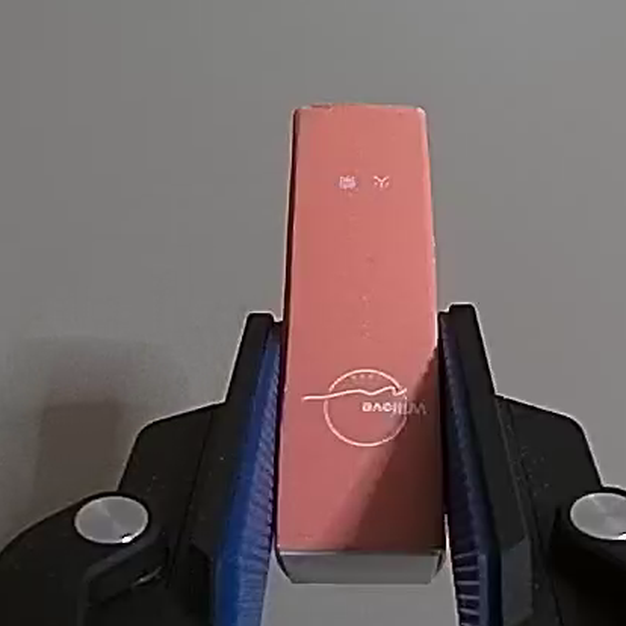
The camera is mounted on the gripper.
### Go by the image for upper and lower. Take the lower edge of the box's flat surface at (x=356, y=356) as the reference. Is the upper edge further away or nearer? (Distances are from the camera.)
Further away

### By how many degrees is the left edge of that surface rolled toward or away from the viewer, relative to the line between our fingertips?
Toward the viewer by 1 degree

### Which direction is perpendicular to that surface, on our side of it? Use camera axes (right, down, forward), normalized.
x=-0.03, y=-0.47, z=-0.88

